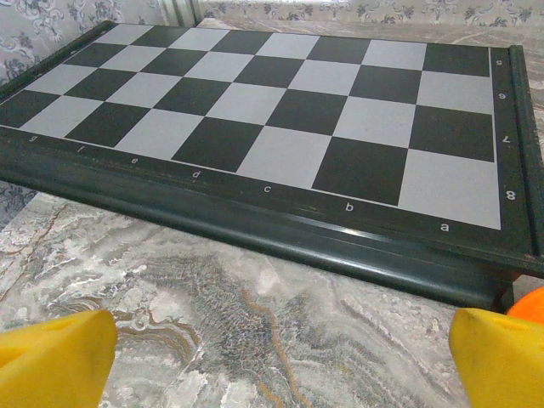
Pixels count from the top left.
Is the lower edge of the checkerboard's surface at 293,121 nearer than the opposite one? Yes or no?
yes
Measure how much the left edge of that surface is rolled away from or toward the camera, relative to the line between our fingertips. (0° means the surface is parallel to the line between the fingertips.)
5 degrees away
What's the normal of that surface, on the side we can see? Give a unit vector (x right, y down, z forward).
x=-0.10, y=-0.64, z=-0.76
